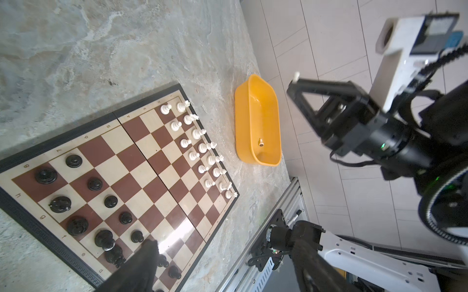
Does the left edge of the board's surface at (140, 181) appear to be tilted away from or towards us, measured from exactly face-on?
towards
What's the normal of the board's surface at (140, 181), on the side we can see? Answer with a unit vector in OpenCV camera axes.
[0.74, -0.17, -0.65]
